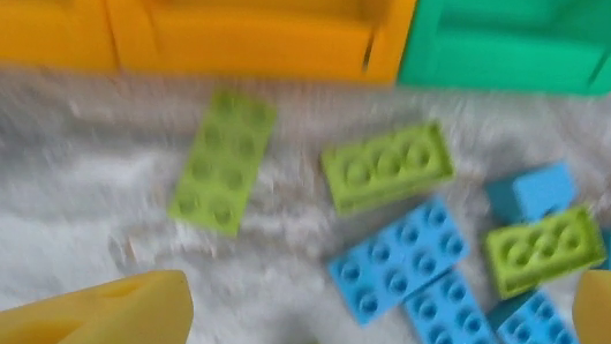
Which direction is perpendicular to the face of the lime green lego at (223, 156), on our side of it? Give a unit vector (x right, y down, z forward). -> [0.14, -0.13, -0.98]
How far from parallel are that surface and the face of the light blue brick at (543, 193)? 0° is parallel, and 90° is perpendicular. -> 4°
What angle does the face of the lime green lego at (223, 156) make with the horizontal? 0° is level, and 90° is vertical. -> 3°
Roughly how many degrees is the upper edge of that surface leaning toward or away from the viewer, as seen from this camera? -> away by 9°
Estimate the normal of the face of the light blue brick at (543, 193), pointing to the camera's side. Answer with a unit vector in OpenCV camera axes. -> [0.07, -0.12, -0.99]
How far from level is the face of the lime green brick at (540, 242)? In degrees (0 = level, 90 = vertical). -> 3°
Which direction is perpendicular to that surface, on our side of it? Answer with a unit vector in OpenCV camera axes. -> [0.04, -0.12, -0.99]
